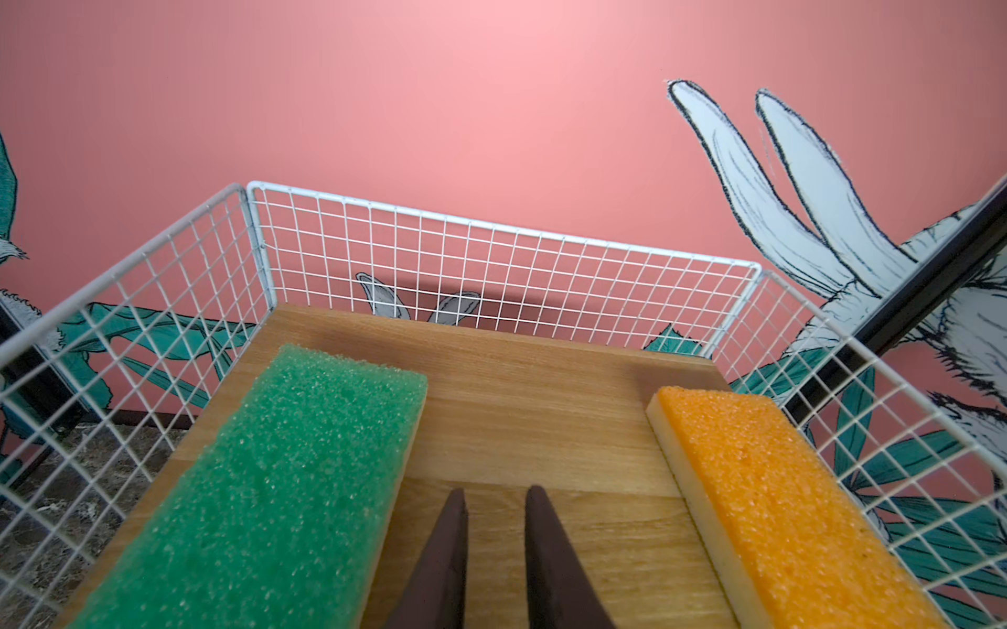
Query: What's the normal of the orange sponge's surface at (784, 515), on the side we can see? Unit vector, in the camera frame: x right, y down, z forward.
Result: [0.20, -0.77, -0.60]
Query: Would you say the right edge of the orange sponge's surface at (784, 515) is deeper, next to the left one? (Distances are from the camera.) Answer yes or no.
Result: yes
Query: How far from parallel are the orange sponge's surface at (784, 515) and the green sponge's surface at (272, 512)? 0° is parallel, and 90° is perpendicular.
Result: 2°
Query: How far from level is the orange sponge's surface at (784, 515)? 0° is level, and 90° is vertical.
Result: 1°
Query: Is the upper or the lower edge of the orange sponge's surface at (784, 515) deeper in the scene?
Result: the upper edge
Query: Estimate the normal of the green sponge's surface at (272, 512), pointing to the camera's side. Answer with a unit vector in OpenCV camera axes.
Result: [0.23, -0.77, -0.59]
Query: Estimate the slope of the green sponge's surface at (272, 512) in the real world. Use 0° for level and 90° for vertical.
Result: 2°
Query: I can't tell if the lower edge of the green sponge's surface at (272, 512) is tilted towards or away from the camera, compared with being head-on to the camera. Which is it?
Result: towards the camera
